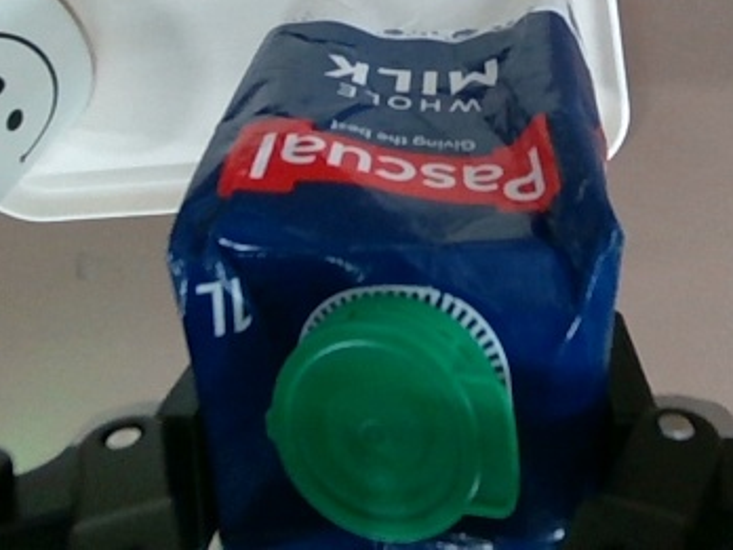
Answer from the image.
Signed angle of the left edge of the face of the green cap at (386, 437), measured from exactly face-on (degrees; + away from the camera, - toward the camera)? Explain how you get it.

Normal (right, down, forward): [-0.18, 0.44, -0.88]
Result: 11

